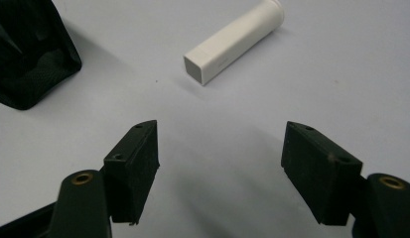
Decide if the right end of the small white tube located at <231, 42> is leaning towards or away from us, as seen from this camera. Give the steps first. Ends: right <281, 6>; left <188, 74>
Axis, left to right (right, down, forward): x=0.73, y=-0.61, z=0.30
Result: away
